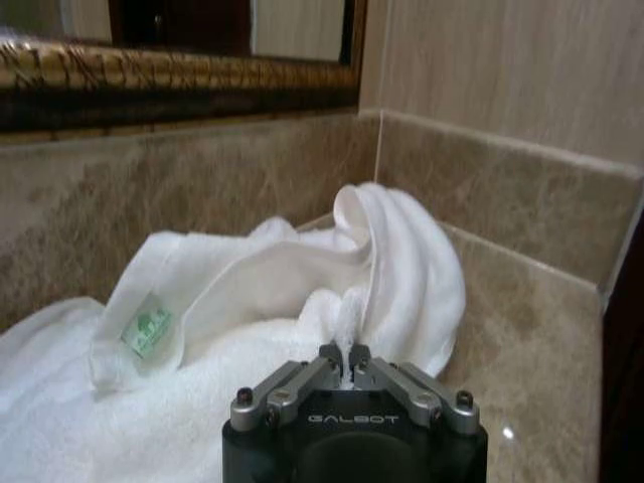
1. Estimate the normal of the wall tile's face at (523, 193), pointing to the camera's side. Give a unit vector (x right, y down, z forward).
x=-0.63, y=0.18, z=-0.76
